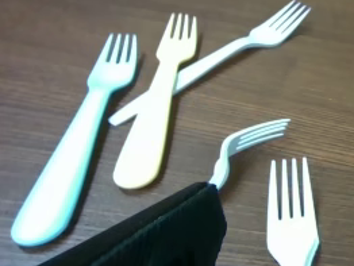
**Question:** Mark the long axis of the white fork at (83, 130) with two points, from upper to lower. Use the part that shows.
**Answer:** (129, 33) and (28, 245)

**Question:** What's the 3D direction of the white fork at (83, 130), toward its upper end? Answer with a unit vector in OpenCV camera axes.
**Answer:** x=0.13, y=-0.72, z=0.68

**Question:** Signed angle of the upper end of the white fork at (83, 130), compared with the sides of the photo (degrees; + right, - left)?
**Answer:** 26

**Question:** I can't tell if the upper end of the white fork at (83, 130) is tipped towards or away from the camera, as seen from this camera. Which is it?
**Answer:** away from the camera

